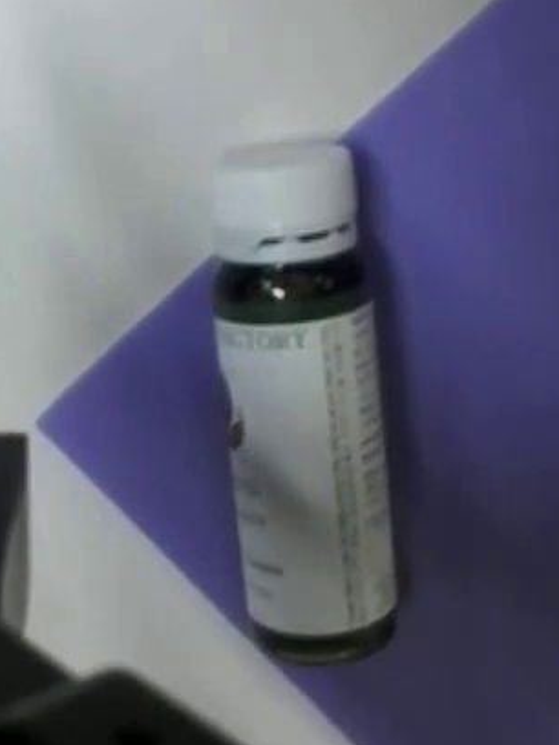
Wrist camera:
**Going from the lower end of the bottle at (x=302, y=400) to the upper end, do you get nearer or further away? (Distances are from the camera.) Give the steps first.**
Ends: upper (x=277, y=143); lower (x=328, y=663)
Axis, lower to upper (right, down, forward): [-0.09, -0.96, -0.27]
Result: nearer

